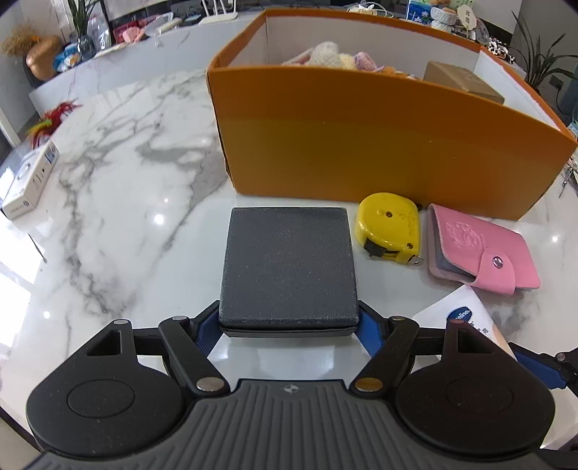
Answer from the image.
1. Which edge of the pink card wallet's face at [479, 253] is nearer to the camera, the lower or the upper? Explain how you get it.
Normal (right, down, forward): (-0.02, -0.57, -0.82)
Result: The lower edge
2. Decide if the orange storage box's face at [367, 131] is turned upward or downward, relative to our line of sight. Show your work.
Normal (right, down, forward): (-0.09, 0.84, -0.54)
Result: Downward
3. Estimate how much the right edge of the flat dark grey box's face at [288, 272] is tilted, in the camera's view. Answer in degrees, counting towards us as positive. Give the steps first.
Normal (right, down, forward): (-0.03, -0.53, -0.85)
Result: 2
